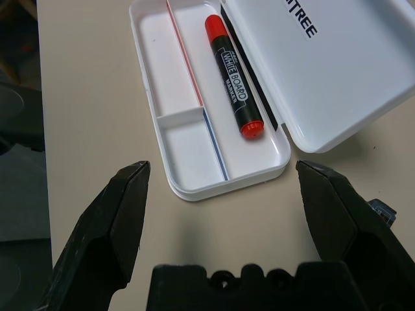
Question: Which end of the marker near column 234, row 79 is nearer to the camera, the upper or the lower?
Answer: Lower

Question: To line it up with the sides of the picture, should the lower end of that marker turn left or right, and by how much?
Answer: Turn it 21° left

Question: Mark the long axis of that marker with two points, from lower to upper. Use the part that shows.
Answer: column 256, row 137 and column 210, row 15

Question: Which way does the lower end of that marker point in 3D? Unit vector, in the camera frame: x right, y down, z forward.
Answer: [0.24, 0.89, -0.40]

